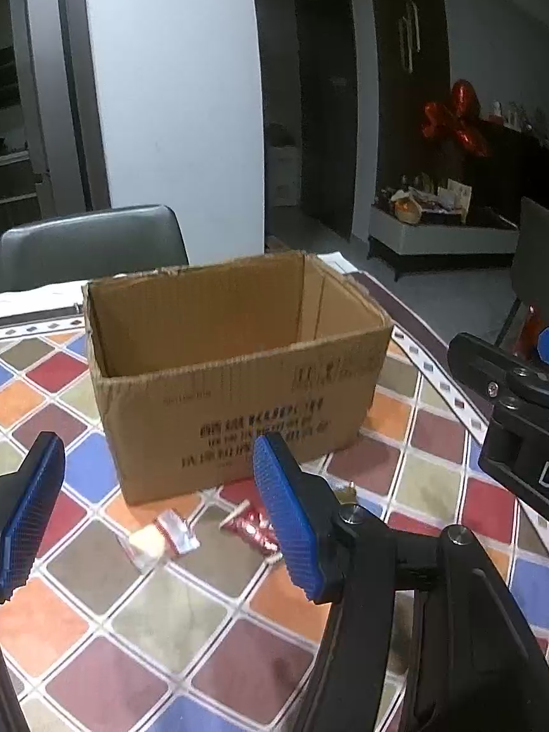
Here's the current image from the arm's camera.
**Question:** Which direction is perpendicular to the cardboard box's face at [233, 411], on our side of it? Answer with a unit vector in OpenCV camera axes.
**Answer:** [0.41, 0.62, -0.67]

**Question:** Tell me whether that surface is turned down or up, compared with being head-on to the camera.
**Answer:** Down.

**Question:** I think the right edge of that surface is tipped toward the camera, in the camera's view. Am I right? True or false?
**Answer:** False.

